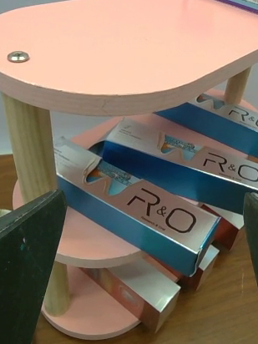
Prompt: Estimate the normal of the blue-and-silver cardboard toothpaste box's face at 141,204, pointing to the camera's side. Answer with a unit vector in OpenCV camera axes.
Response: (0.05, -0.72, -0.69)

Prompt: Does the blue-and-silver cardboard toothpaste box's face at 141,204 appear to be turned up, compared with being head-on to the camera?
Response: Yes.

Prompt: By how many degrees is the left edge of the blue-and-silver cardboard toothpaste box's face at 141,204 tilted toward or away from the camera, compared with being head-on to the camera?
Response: Toward the camera by 6°.

